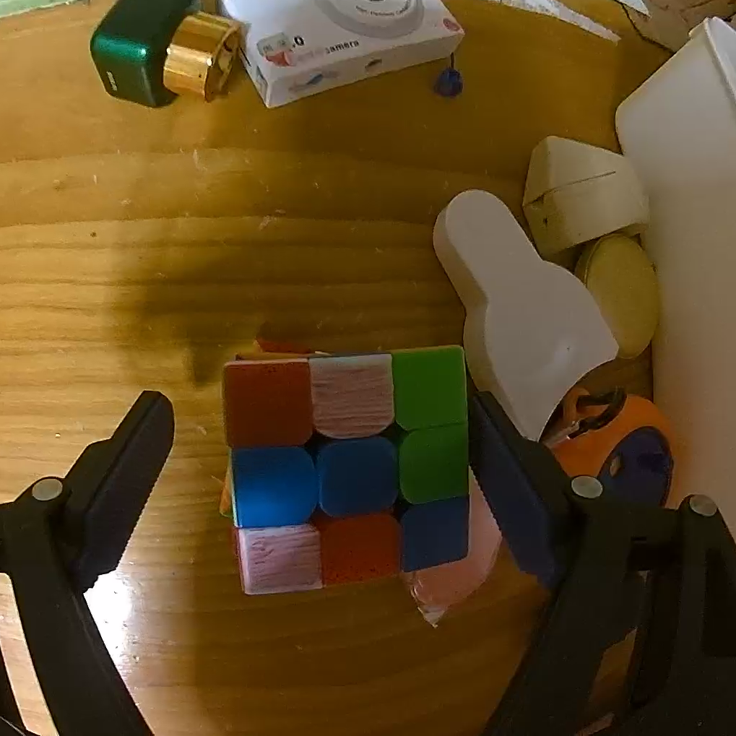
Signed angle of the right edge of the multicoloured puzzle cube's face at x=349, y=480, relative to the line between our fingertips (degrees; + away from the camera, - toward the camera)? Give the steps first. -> Normal (right, down, forward): (0.27, 0.02, -0.96)
Line between the fingertips: (0.99, -0.01, 0.14)
Result: 8
